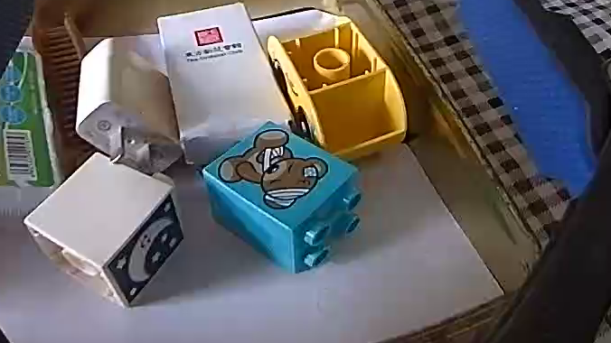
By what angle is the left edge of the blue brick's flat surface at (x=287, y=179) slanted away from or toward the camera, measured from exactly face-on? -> 3° away
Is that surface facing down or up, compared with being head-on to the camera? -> up
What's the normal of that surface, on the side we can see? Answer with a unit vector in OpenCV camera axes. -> (-0.03, -0.61, -0.79)
